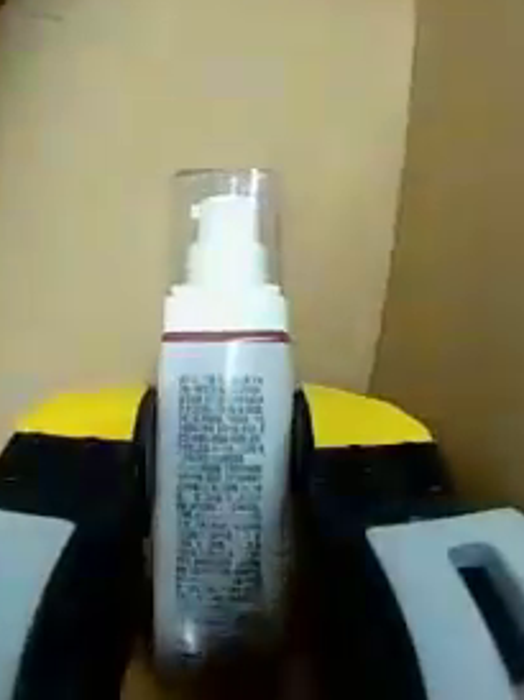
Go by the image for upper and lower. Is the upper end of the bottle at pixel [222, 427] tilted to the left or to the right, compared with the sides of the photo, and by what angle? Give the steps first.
Ends: upper [227, 169]; lower [216, 675]
Result: right by 1°
